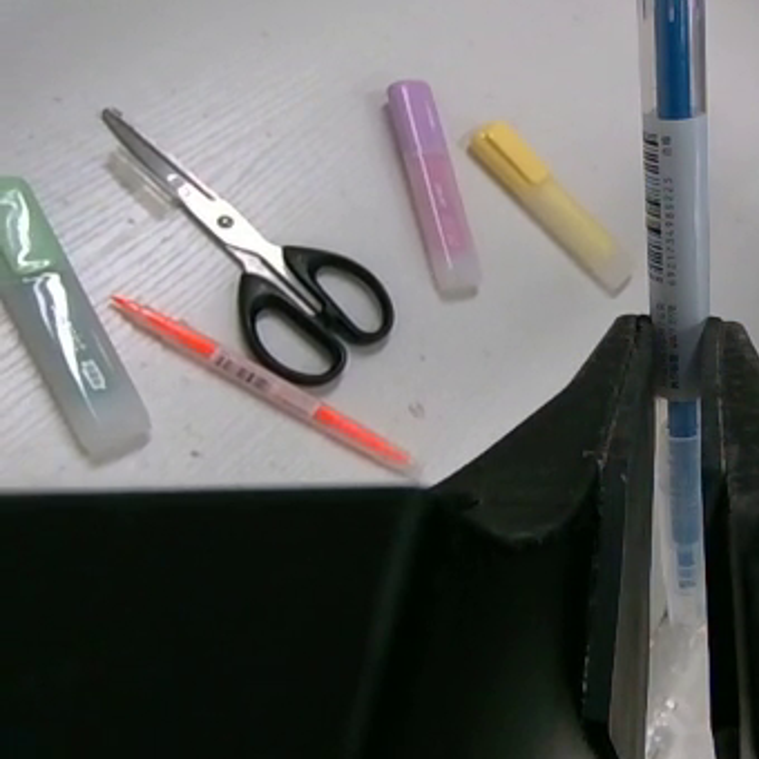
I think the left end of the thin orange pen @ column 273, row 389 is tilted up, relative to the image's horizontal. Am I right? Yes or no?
Yes.
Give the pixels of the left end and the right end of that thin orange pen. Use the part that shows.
column 114, row 298 and column 416, row 471
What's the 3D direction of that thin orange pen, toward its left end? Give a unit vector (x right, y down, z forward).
x=-0.84, y=-0.54, z=-0.08
